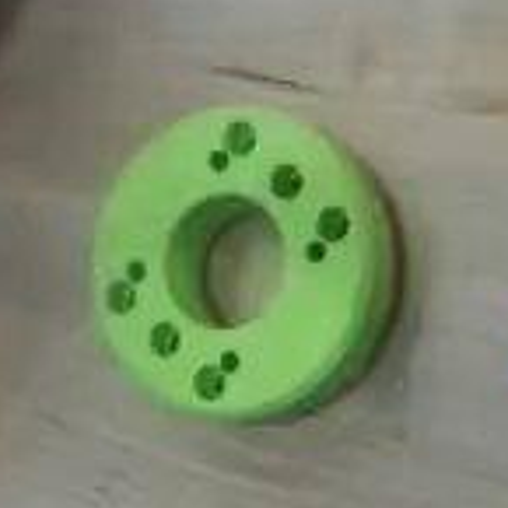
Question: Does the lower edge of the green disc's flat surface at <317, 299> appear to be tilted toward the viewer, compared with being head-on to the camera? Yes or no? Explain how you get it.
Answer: Normal (right, down, forward): (-0.48, -0.20, -0.86)
Result: Yes.

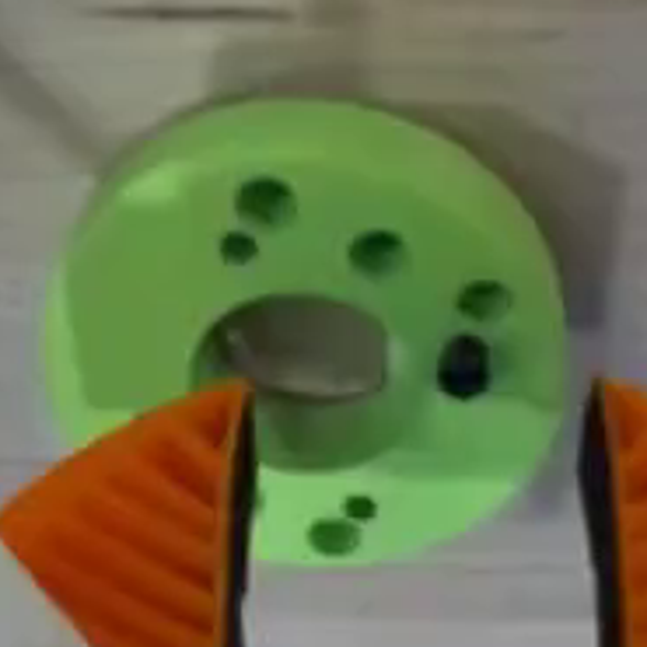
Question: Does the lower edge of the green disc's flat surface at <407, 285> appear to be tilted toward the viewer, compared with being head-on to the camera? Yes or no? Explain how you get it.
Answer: Normal (right, down, forward): (-0.08, 0.56, -0.82)
Result: No.

